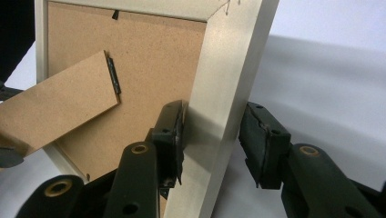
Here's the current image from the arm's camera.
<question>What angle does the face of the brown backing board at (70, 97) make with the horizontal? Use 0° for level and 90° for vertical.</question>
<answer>30°</answer>
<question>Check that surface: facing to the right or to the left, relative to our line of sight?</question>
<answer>to the left</answer>
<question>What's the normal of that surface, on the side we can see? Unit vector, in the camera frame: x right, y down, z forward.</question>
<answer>[-0.11, 0.03, -0.99]</answer>
